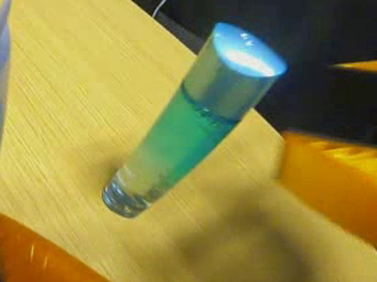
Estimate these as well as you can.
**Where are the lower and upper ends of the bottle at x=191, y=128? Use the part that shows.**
x=115, y=212 and x=255, y=36

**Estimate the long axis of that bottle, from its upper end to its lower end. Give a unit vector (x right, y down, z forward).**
[-0.46, 0.60, 0.65]

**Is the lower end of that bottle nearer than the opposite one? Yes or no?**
No.

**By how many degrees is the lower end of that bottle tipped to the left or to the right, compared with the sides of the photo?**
To the left by 39°.

